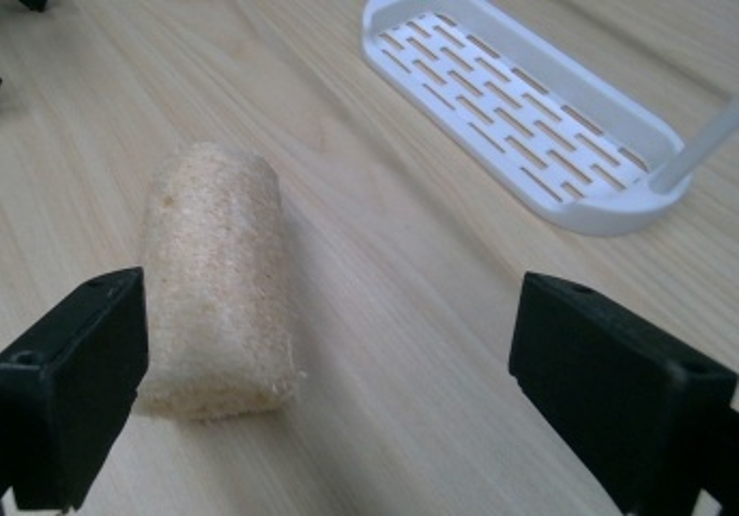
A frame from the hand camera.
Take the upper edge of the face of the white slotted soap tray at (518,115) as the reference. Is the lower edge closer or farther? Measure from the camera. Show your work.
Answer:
Normal (right, down, forward): [0.13, -0.50, -0.86]
Result: closer
